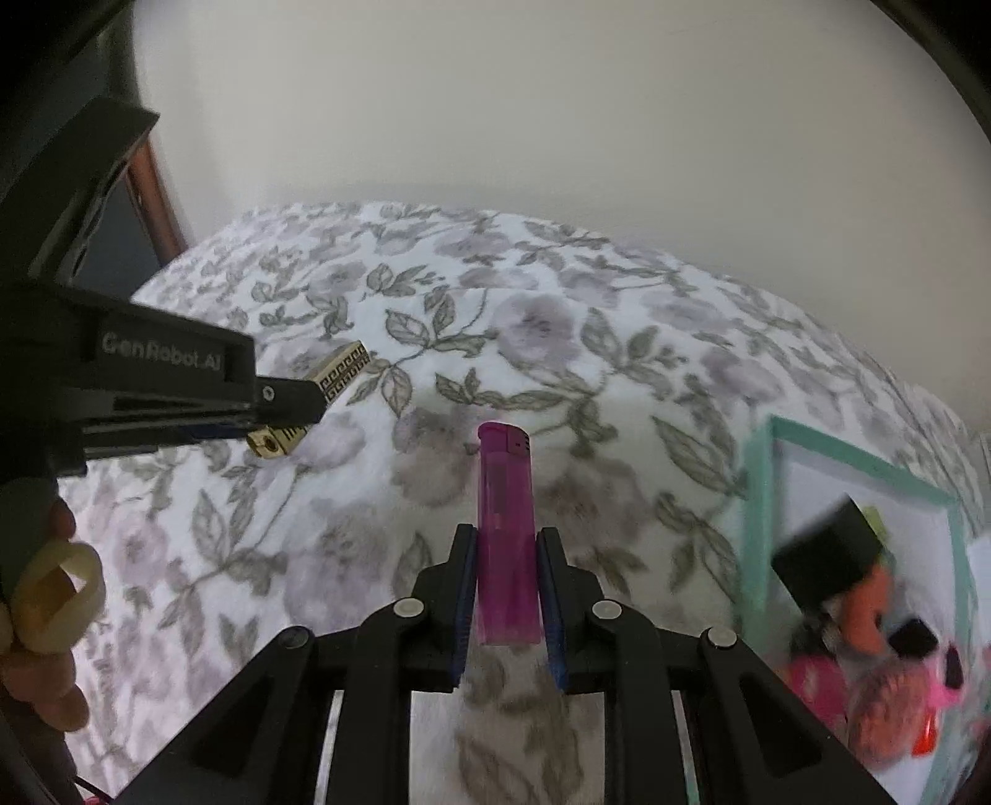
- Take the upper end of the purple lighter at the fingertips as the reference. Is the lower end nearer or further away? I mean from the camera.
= nearer
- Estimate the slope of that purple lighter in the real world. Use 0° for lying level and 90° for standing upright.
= 2 deg
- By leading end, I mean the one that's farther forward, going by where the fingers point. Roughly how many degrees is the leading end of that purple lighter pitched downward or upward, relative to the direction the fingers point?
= upward by 42 deg
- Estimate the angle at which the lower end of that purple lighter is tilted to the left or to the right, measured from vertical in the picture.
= to the right by 3 deg
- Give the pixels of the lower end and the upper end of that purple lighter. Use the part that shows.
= (513, 644) and (501, 421)
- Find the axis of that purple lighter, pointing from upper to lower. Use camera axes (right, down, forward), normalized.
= x=0.03, y=0.79, z=-0.62
